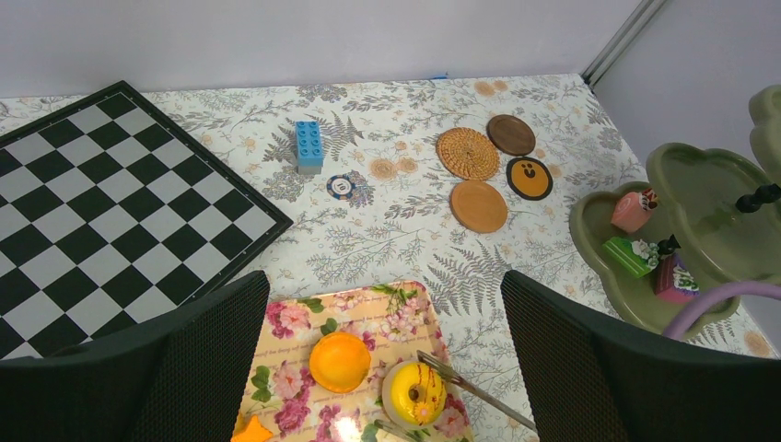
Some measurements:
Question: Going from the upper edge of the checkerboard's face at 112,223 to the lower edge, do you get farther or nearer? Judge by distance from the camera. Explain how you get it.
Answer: Normal (right, down, forward): x=0.23, y=-0.49, z=-0.84
Result: nearer

